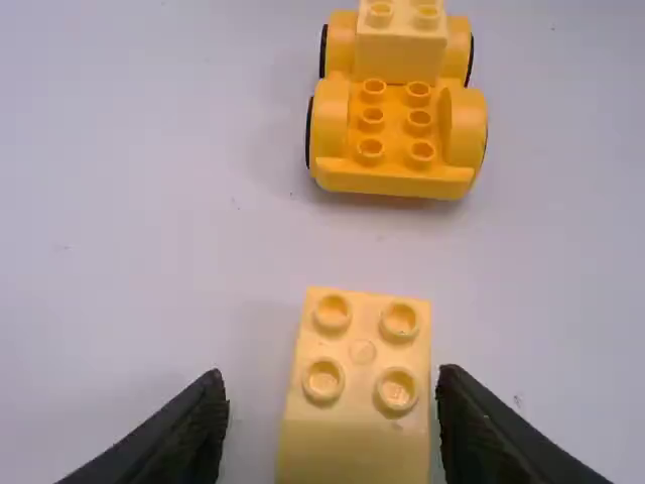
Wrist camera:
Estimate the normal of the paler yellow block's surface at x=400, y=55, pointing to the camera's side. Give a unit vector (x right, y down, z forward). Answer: (-0.11, 0.69, -0.71)
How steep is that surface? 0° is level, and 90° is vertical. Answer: 78 degrees
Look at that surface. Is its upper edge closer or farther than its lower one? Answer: closer
